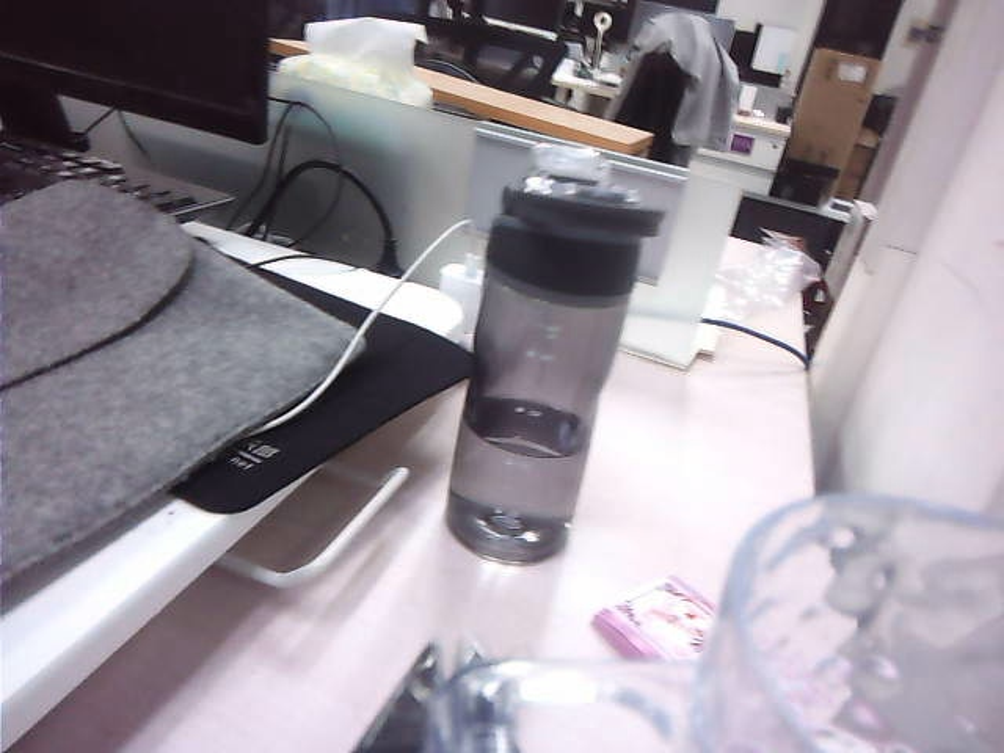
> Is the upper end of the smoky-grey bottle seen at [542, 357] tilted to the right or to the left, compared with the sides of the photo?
to the right
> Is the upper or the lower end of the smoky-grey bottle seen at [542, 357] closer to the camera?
the upper end
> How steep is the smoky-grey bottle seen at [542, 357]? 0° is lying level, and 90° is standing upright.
90 degrees
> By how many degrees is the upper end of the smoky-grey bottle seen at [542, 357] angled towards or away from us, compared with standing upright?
0 degrees
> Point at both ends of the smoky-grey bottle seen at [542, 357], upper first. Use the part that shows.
[589, 149] and [497, 559]
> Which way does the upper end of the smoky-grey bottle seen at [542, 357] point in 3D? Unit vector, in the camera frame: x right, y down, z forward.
(0.17, -0.88, -0.45)
